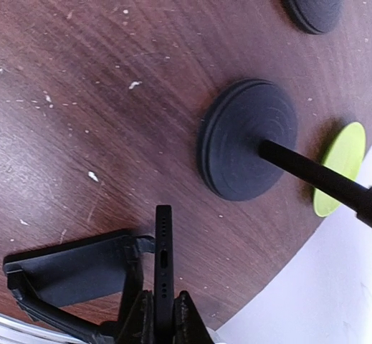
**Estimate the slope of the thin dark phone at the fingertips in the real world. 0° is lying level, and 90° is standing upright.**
62°.

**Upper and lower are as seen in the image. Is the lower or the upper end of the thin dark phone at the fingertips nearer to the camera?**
Lower.

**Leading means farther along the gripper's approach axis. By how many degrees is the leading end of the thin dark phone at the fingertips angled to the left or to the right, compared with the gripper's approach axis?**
1° right.

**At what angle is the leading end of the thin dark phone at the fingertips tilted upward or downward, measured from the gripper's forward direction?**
17° up.

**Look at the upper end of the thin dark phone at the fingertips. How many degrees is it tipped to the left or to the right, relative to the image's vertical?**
0°.

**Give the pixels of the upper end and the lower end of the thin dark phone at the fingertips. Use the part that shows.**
164,206 and 163,343

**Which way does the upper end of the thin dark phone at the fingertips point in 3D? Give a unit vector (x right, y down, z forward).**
[-0.07, -0.66, 0.75]

